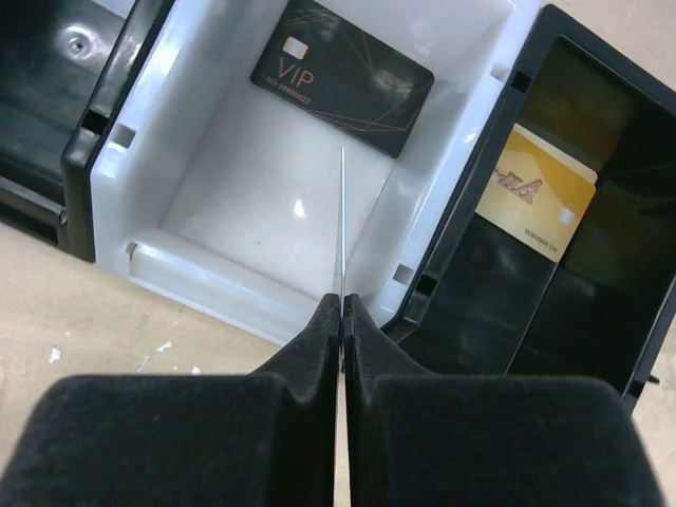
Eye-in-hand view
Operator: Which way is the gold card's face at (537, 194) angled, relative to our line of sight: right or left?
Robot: Right
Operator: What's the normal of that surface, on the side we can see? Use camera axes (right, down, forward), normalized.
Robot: (0.12, 0.08, -0.99)
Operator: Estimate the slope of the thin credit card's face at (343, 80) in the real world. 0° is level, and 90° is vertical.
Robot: 1 deg
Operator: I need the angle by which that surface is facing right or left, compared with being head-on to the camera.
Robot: 11 deg right
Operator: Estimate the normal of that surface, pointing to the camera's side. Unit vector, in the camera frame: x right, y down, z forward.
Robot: (0.17, 0.09, -0.98)
